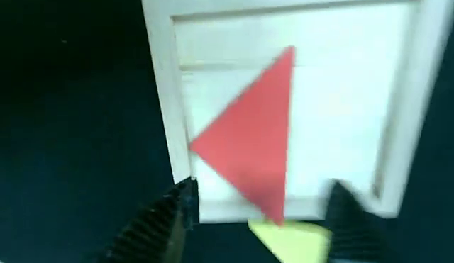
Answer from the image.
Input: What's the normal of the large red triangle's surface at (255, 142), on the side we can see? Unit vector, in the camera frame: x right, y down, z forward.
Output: [-0.02, 0.42, -0.91]
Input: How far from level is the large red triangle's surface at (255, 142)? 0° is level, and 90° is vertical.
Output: 1 deg
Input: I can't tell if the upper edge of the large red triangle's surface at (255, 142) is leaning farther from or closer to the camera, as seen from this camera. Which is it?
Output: closer to the camera
